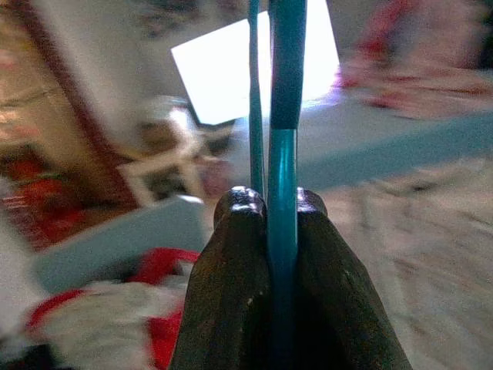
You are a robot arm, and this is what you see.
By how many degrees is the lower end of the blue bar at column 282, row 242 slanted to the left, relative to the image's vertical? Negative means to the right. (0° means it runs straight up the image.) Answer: 0
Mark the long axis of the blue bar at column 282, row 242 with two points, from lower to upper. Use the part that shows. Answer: column 282, row 369 and column 282, row 129
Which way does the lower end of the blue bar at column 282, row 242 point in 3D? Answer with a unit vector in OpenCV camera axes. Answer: x=-0.02, y=0.99, z=-0.15
